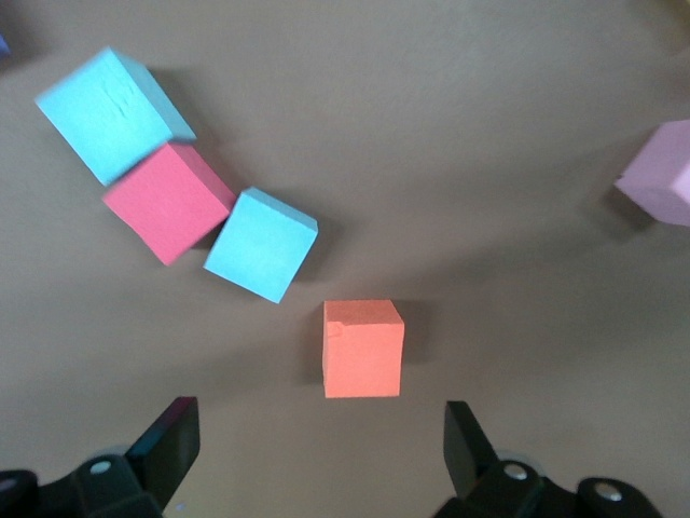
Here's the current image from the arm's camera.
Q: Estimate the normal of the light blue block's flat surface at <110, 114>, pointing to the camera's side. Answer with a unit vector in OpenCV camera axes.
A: [0.09, 0.25, -0.96]
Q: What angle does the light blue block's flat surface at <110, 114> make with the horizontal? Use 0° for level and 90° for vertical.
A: 1 degree
